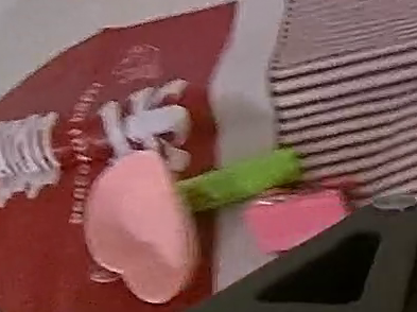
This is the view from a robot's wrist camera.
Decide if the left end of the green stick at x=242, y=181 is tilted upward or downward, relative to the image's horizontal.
Down.
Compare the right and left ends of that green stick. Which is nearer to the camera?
Right.
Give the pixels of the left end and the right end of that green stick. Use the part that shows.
x=181, y=203 and x=303, y=160
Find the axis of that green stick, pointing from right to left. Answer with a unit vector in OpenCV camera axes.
(-0.91, 0.32, 0.28)
